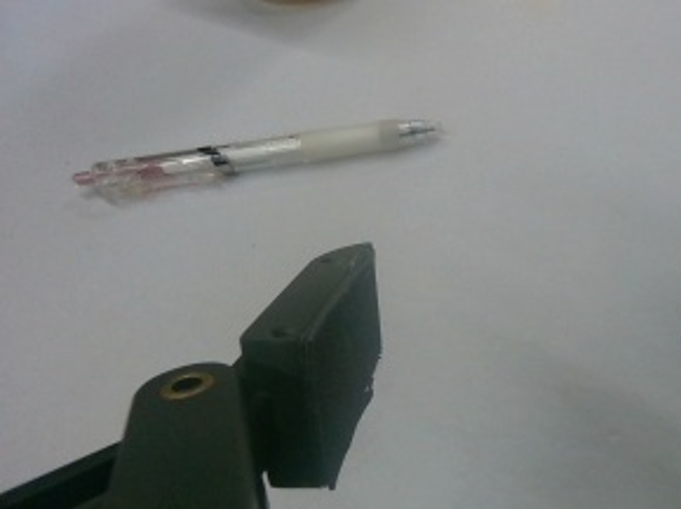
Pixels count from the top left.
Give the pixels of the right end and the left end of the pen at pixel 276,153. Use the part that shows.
437,127 and 76,186

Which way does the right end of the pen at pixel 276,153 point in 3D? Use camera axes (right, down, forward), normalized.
(0.94, -0.15, -0.32)

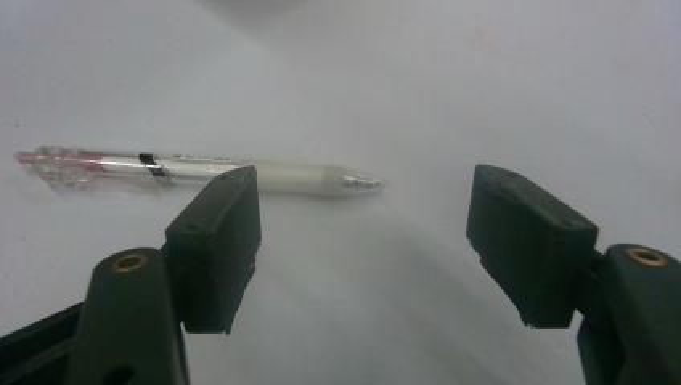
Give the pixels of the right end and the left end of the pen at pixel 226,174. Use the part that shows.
383,182 and 15,163

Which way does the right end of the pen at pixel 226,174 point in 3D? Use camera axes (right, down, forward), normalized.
(1.00, 0.05, -0.06)

